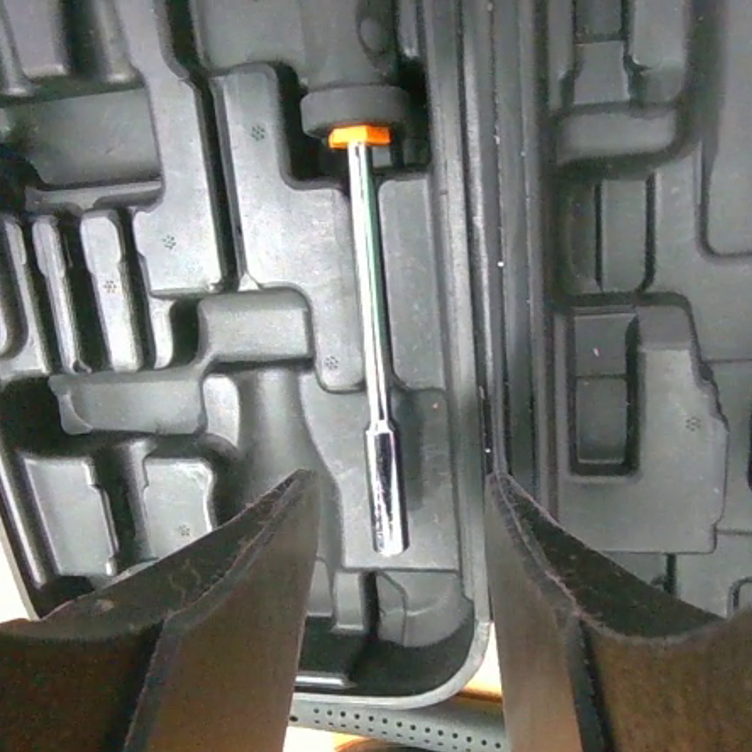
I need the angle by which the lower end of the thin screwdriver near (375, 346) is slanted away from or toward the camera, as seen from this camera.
8 degrees away.
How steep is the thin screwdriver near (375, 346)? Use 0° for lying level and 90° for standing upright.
4 degrees.
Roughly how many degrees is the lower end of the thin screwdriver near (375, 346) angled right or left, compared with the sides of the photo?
4 degrees right.
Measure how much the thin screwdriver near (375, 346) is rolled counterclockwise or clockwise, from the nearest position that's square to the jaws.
4 degrees counterclockwise.
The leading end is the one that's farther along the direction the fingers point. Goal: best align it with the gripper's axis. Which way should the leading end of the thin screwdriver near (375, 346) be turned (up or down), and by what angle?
Turn it 53 degrees down.
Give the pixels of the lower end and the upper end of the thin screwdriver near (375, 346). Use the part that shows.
(391, 555) and (359, 125)
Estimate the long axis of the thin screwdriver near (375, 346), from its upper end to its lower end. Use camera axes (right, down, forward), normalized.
(0.07, 0.98, 0.17)
